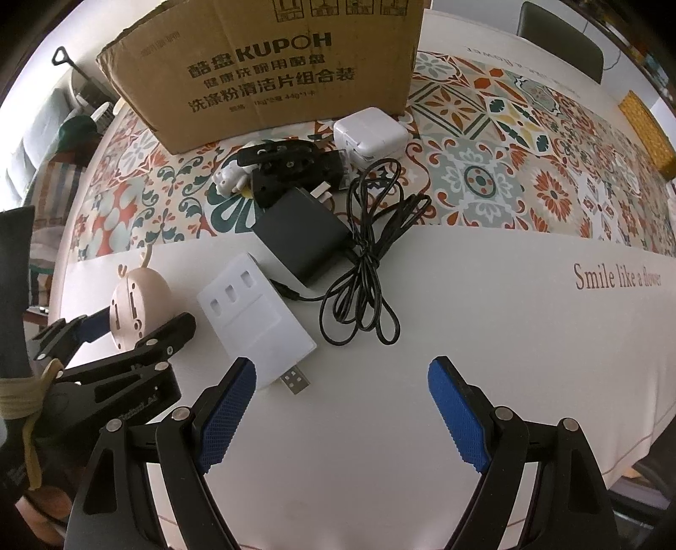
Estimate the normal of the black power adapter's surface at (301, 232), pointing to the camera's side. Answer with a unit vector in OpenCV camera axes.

(-0.13, -0.16, -0.98)

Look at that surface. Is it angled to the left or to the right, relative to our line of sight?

to the left

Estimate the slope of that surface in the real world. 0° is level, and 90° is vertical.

7°

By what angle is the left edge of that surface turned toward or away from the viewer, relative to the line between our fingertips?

away from the viewer by 6°

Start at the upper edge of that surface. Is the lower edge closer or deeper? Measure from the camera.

closer

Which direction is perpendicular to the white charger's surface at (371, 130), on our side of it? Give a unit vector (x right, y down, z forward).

(-0.05, -0.26, -0.96)

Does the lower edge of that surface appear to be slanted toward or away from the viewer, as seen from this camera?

toward the viewer

